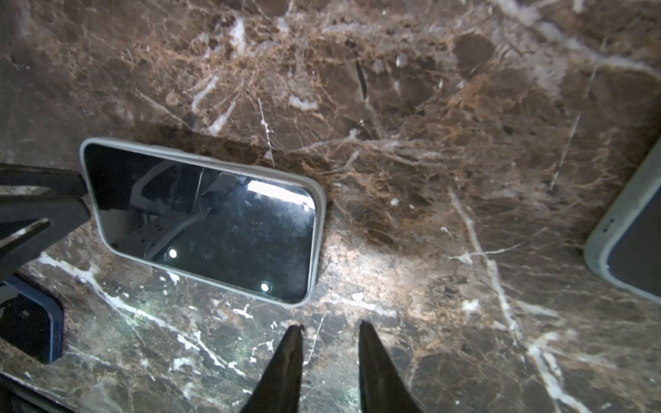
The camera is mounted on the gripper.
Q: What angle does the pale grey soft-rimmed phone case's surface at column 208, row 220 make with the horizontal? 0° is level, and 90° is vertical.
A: 3 deg.
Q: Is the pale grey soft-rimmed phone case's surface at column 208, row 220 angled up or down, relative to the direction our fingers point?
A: Up.
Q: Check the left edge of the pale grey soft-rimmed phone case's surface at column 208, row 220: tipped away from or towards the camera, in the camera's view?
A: Away.
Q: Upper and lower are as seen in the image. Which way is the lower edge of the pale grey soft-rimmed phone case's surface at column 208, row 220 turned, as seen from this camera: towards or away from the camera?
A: Away.
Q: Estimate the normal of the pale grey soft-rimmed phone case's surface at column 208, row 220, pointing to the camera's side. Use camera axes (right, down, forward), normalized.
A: [-0.19, 0.29, -0.94]
